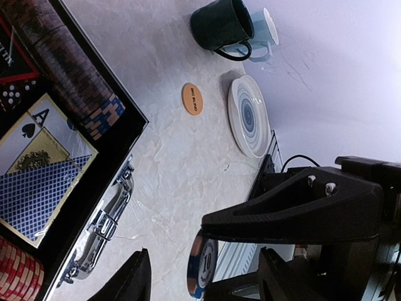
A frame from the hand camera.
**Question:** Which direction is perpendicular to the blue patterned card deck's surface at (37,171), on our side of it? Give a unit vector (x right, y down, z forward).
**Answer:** (0.82, -0.10, -0.56)

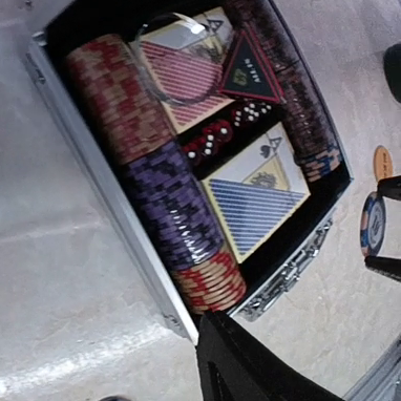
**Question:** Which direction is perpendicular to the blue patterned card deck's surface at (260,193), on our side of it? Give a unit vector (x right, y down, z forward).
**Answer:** (0.58, -0.01, -0.82)

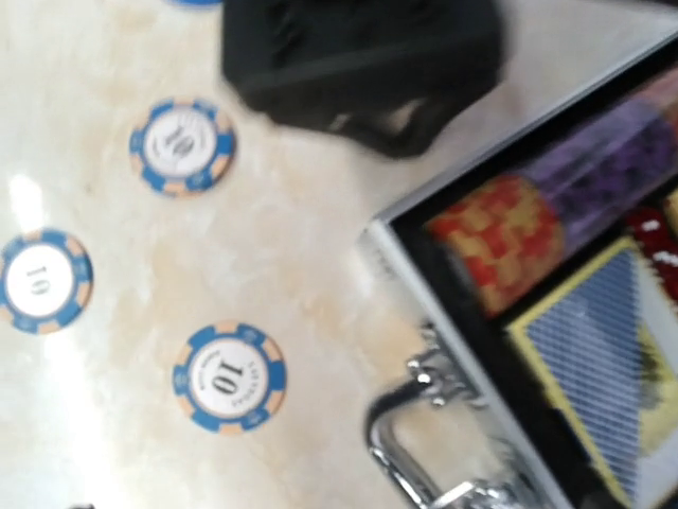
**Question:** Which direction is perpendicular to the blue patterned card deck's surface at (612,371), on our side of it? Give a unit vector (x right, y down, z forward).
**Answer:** (0.11, -0.22, -0.97)

